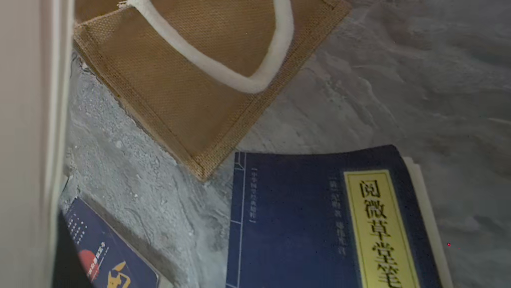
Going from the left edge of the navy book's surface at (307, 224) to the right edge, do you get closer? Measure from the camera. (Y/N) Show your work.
Normal (right, down, forward): [-0.30, -0.55, -0.78]
Result: Y
